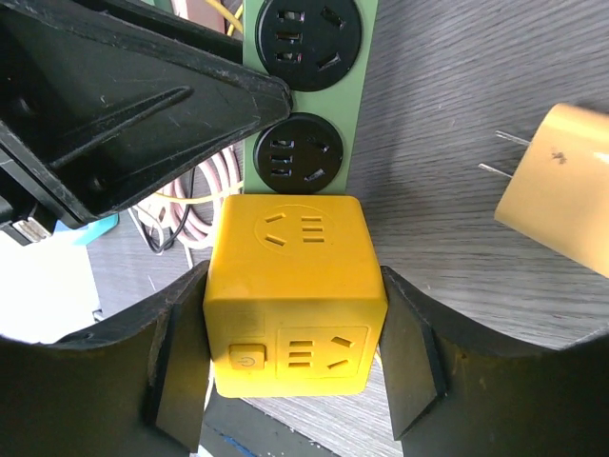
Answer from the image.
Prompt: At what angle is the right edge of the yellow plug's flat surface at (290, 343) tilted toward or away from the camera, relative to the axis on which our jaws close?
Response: 5 degrees away.

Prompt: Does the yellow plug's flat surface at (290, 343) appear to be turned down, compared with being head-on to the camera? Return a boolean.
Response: True

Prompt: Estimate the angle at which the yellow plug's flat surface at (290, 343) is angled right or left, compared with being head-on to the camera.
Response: 4 degrees right.

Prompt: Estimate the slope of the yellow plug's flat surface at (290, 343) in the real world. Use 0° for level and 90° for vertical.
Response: 52 degrees.

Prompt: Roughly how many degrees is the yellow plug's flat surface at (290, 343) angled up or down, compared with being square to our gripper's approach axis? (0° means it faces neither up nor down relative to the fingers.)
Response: 19 degrees up.

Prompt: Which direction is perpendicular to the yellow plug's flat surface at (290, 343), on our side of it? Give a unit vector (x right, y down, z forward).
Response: [0.08, 0.52, -0.85]

